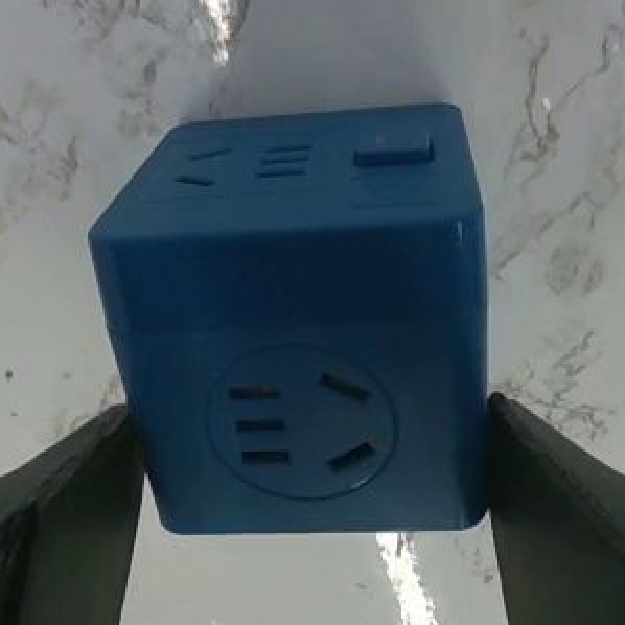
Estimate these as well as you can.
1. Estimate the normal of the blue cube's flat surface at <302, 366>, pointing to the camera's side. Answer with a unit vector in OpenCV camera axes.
(-0.10, 0.48, -0.87)
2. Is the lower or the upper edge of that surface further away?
lower
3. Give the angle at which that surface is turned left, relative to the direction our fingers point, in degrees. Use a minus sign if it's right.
6
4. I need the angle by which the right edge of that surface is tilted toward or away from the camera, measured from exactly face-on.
8° toward
